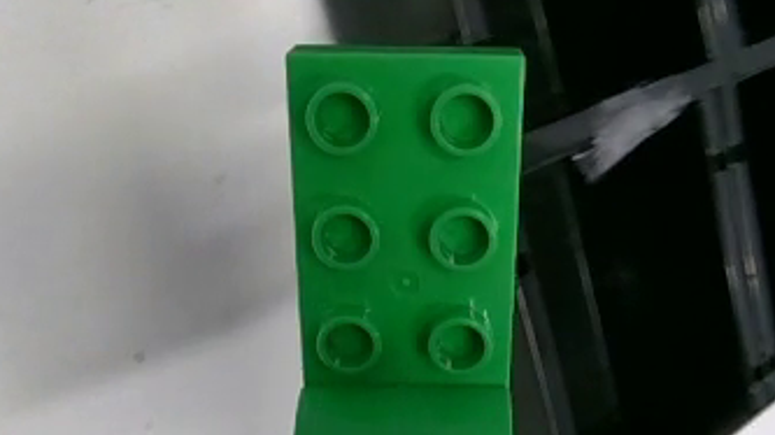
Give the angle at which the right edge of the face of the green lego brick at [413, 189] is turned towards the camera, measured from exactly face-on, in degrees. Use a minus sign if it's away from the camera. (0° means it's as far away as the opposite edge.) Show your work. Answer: Normal (right, down, forward): x=0.00, y=0.26, z=-0.97
Result: -1
